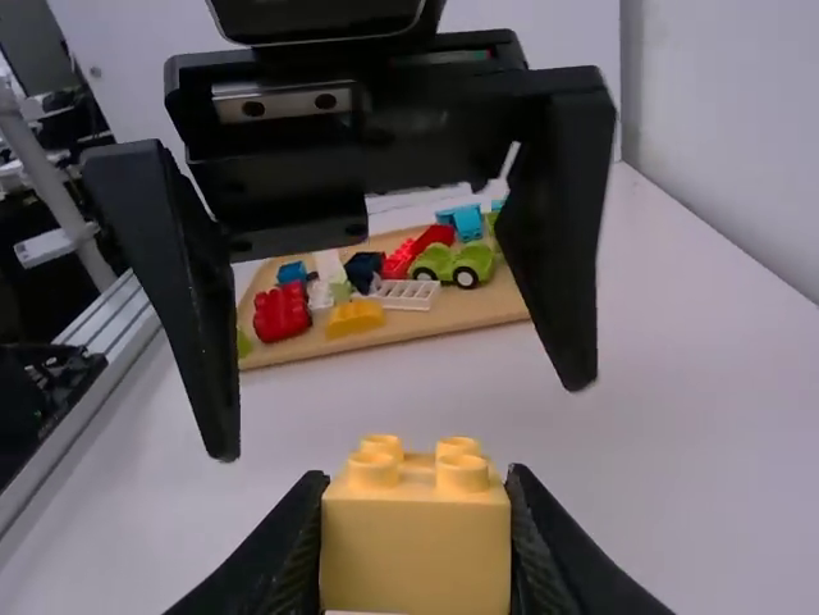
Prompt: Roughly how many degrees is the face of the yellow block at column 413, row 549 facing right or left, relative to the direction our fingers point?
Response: left by 2 degrees

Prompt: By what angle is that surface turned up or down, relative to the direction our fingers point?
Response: up by 26 degrees

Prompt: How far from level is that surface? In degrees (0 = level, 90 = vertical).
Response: 58 degrees

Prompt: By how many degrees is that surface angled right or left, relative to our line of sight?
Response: left by 2 degrees

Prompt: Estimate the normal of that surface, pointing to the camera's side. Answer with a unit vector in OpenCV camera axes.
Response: (-0.04, -0.01, -1.00)

